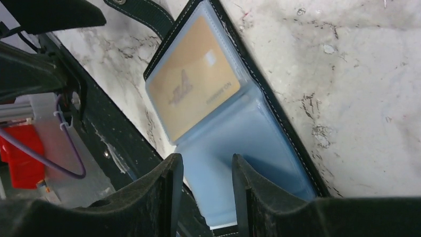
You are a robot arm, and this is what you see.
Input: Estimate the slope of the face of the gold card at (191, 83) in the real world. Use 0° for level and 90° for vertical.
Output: 1 degree.
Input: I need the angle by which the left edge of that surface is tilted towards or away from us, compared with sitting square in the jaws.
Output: 41 degrees away.
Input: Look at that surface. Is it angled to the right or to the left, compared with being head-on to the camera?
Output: Left.
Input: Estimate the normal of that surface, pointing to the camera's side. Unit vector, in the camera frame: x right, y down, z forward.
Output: [-0.68, 0.17, -0.72]
